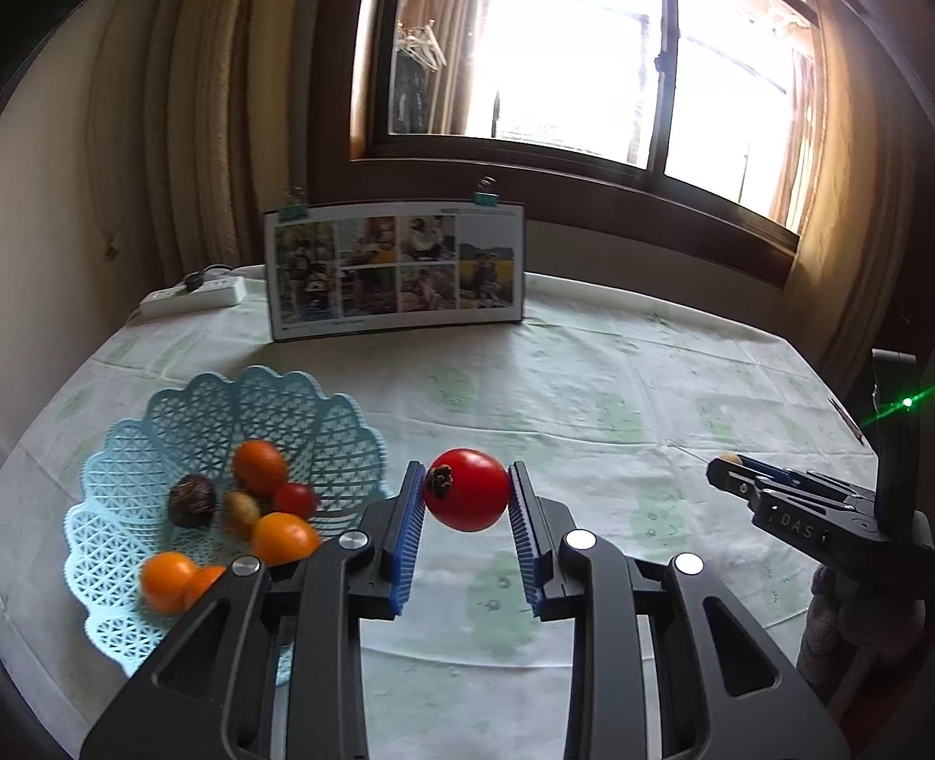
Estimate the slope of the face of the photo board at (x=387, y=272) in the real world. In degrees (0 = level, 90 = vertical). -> 72°
